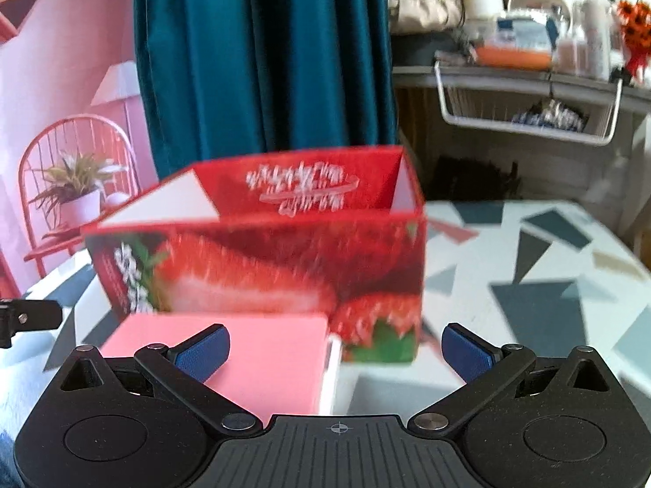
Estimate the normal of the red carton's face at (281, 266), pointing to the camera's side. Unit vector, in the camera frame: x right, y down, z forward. x=-0.17, y=0.44, z=-0.88
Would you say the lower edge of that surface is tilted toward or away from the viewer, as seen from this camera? Away from the viewer.
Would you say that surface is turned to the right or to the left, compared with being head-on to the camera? To the left.
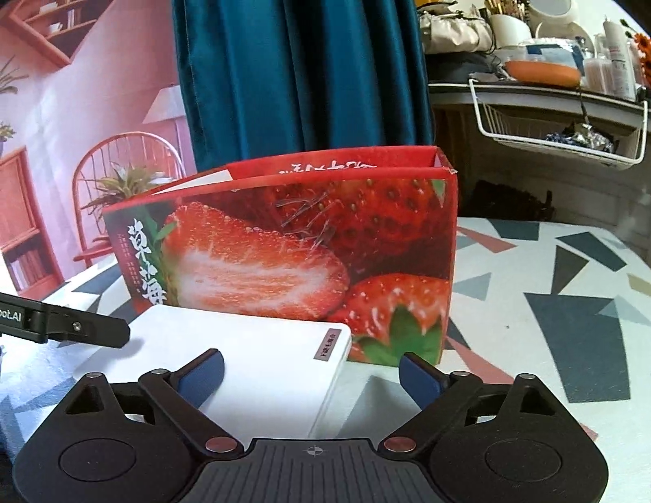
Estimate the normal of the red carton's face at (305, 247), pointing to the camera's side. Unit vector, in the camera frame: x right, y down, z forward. x=-0.32, y=0.38, z=-0.87
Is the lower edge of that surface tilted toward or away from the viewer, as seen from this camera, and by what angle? 23 degrees away from the viewer.
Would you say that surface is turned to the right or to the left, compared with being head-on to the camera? To the left.
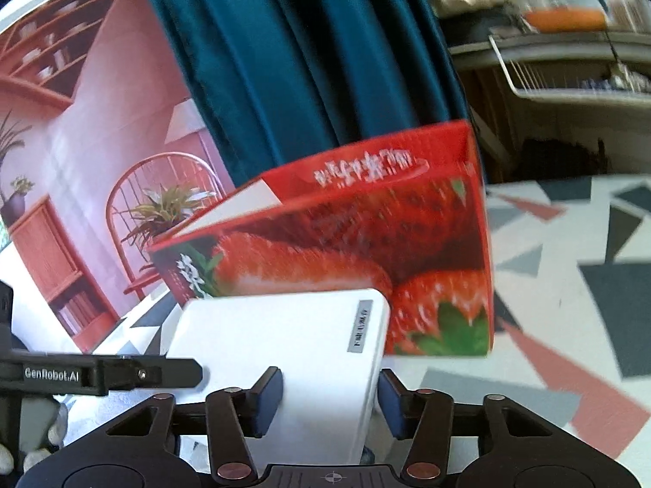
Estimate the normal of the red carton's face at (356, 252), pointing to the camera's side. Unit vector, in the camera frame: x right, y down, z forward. x=-0.40, y=0.47, z=-0.79
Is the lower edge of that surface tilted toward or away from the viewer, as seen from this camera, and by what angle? 31 degrees away from the viewer.
